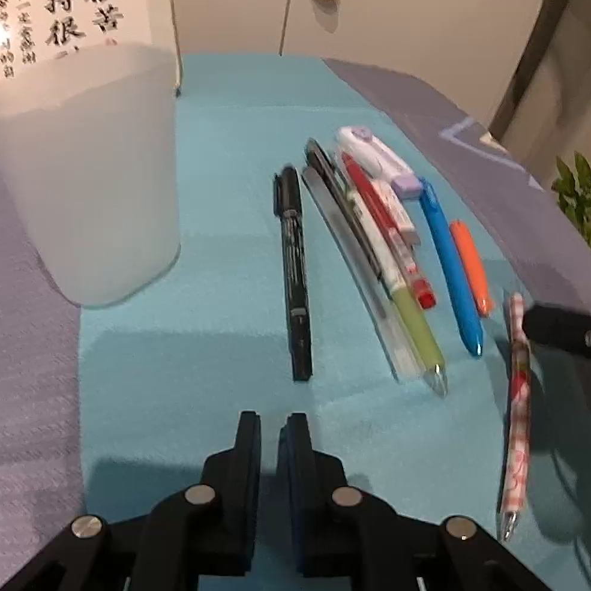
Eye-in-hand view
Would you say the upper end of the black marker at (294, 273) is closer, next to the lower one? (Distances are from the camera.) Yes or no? No.
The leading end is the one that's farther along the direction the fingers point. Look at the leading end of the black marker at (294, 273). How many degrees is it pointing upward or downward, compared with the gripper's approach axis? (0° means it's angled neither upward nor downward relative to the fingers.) Upward by 43°.
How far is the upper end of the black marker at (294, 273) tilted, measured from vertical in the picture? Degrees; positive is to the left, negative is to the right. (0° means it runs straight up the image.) 5
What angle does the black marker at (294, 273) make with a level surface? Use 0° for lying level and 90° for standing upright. 0°.
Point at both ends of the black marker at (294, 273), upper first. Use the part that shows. (284, 165) and (302, 382)
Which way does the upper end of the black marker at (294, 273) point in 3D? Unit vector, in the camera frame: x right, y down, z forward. (-0.06, -0.80, 0.60)
